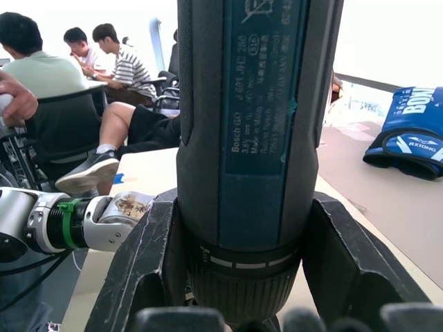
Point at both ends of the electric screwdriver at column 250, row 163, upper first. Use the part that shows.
column 264, row 0 and column 236, row 325
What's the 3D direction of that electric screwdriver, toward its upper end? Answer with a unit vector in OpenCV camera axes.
[0.05, -0.95, -0.32]
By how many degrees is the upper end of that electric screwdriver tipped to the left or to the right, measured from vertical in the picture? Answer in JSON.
{"direction": "right", "degrees": 5}
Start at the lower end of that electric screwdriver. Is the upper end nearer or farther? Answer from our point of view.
Nearer.
